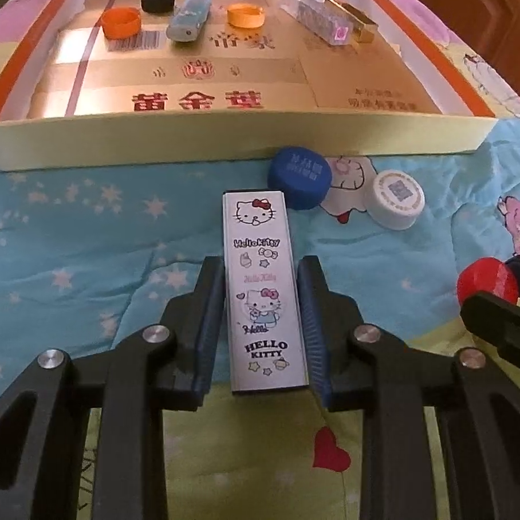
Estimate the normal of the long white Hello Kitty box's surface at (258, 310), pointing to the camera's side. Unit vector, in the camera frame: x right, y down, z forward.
(0.09, -0.33, -0.94)

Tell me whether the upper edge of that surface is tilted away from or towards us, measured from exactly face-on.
away

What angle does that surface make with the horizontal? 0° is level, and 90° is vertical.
7°

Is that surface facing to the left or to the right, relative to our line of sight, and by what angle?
5° right

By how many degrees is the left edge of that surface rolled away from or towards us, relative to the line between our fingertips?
5° towards

